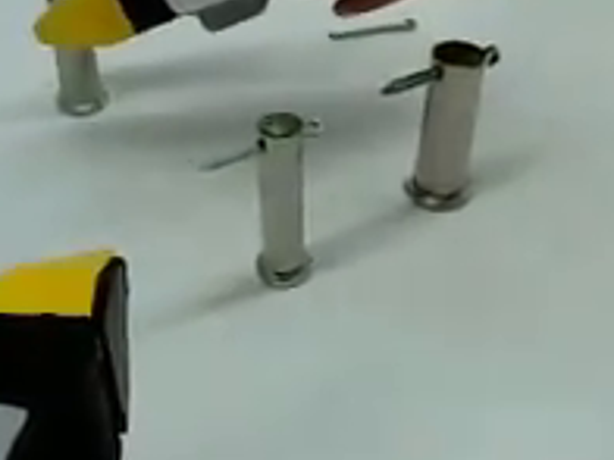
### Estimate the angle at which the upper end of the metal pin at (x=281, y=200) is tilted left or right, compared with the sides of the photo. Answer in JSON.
{"direction": "left", "degrees": 2}

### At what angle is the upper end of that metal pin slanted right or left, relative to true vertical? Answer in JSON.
{"direction": "left", "degrees": 1}

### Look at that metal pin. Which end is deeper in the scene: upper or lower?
lower

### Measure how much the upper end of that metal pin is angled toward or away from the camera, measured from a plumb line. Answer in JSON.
{"direction": "none", "degrees": 0}

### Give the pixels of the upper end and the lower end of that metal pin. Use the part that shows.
(x=279, y=114) and (x=284, y=286)

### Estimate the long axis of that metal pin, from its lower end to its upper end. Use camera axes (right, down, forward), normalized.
x=0.01, y=-0.70, z=-0.72

